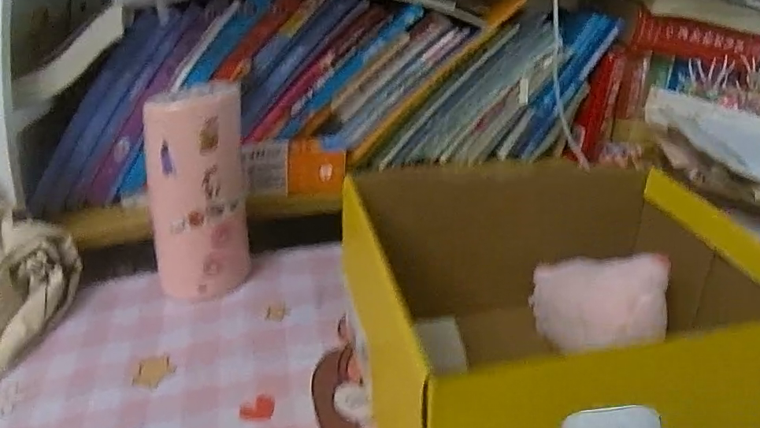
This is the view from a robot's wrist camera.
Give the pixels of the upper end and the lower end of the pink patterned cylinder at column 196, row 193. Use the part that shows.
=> column 193, row 86 and column 208, row 299
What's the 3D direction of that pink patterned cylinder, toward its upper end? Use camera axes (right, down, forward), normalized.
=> x=0.01, y=-0.93, z=-0.37
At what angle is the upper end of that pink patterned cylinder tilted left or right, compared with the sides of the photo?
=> 4 deg left.
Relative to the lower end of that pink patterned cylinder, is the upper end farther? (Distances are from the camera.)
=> No.
